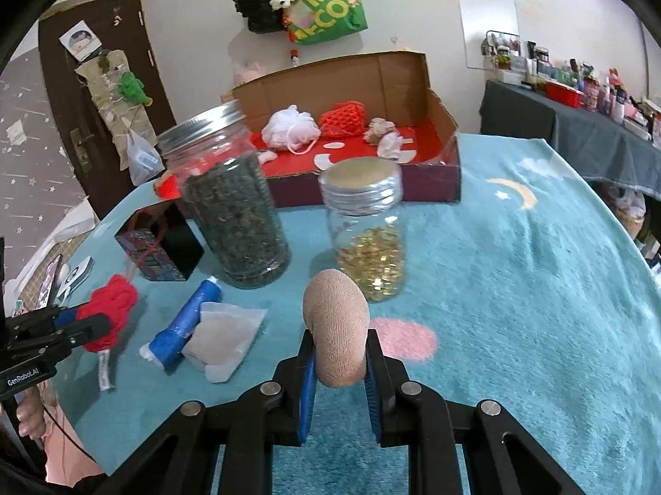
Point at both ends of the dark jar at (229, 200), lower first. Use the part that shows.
(269, 283) and (195, 116)
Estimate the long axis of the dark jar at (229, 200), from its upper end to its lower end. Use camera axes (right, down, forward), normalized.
(0.21, 0.77, 0.60)
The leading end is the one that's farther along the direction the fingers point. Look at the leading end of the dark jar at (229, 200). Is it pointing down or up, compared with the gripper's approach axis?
Down.
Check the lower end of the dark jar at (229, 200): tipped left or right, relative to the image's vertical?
Right.
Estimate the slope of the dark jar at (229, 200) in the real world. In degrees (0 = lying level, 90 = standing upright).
88°.
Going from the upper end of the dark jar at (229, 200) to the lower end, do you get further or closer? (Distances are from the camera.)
Further.
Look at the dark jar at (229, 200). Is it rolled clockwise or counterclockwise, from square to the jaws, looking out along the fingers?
Counterclockwise.
